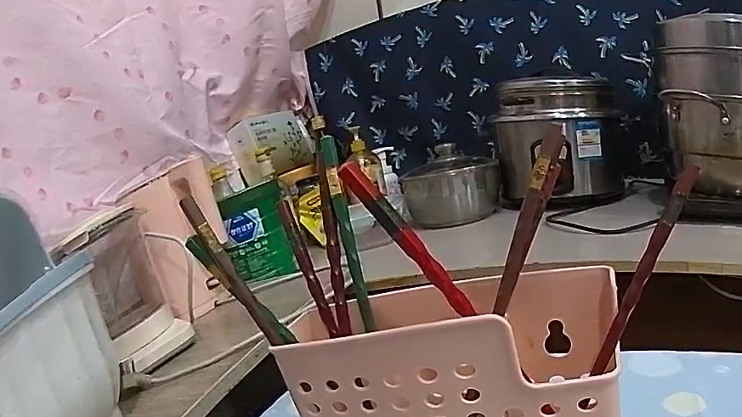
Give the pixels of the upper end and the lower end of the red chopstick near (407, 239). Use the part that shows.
(341, 164) and (472, 316)

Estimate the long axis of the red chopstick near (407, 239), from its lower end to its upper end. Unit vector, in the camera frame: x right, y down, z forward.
[-0.64, -0.76, -0.12]

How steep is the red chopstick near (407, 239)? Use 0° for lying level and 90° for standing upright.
65 deg

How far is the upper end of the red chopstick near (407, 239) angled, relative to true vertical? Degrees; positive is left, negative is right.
25

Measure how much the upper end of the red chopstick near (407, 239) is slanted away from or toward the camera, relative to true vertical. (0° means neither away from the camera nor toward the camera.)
toward by 2 deg

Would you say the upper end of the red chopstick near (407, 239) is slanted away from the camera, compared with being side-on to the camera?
no

